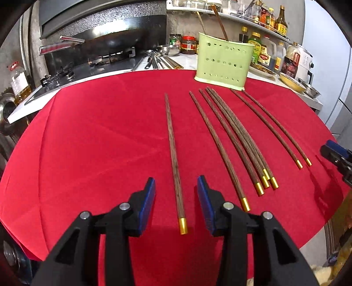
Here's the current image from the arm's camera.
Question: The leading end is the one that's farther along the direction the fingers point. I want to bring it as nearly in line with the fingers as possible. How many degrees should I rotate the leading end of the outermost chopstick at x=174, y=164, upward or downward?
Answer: turn it down by 34°

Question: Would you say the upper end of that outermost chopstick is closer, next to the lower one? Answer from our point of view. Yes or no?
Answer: no

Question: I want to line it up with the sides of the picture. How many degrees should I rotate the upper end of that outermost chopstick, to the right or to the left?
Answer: turn it right by 7°

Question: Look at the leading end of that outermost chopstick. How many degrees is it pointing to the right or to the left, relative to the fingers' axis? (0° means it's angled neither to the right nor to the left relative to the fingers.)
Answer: left by 7°

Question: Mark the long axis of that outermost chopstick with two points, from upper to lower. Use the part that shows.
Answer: x=166, y=93 and x=184, y=234

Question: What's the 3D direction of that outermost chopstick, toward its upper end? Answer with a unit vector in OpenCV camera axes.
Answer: x=-0.11, y=-0.73, z=0.68

